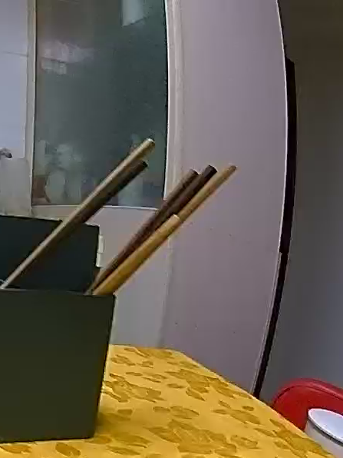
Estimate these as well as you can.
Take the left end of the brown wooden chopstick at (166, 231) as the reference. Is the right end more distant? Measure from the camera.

yes

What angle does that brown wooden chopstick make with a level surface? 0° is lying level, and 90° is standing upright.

52 deg

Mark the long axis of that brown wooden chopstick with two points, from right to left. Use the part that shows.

(234, 165) and (97, 299)

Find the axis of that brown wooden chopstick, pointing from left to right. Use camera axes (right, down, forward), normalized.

[0.68, -0.68, 0.29]

